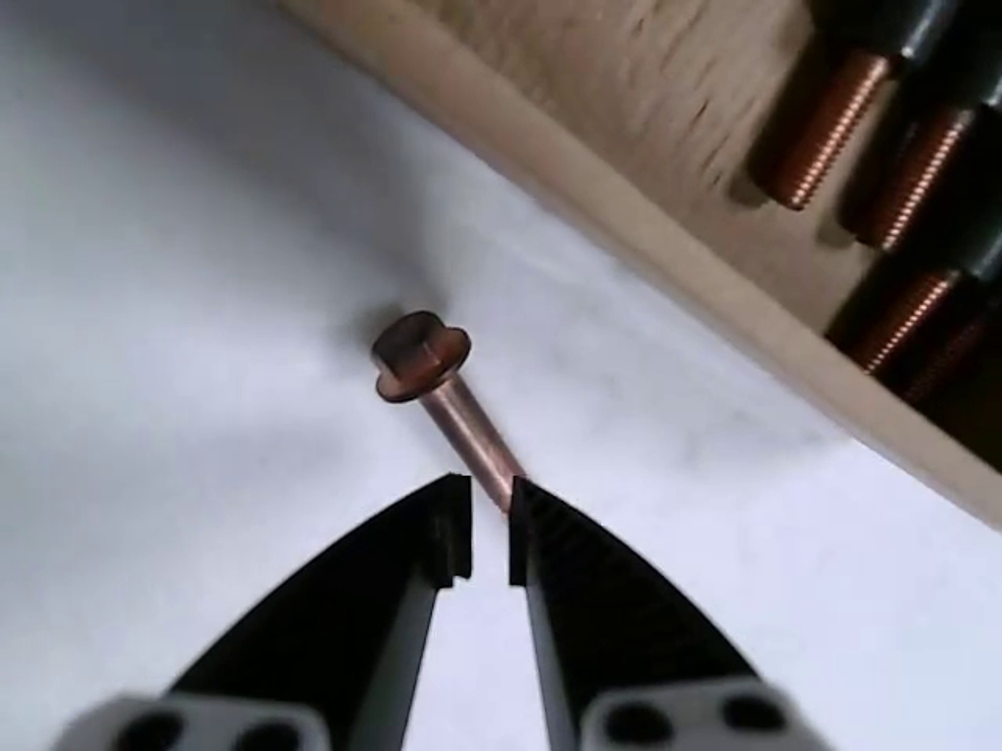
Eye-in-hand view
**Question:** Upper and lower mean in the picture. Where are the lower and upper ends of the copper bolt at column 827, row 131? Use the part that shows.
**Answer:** column 783, row 203 and column 875, row 52

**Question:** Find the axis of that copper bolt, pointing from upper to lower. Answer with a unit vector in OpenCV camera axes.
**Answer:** x=-0.44, y=0.85, z=0.29

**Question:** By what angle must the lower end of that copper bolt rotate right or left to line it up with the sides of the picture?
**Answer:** turn it right by 31 degrees

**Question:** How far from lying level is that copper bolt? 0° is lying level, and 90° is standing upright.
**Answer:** 5 degrees

